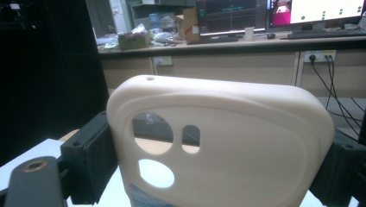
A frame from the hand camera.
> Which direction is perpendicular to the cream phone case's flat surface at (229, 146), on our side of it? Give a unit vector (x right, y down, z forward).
[-0.21, 0.36, -0.91]
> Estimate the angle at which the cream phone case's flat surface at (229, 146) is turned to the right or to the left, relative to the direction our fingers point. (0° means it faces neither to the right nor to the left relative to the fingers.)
To the left by 13°.
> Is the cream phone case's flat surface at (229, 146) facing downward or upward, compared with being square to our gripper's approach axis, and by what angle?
Downward by 4°.
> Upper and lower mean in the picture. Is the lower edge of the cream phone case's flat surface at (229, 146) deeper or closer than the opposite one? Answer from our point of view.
Deeper.
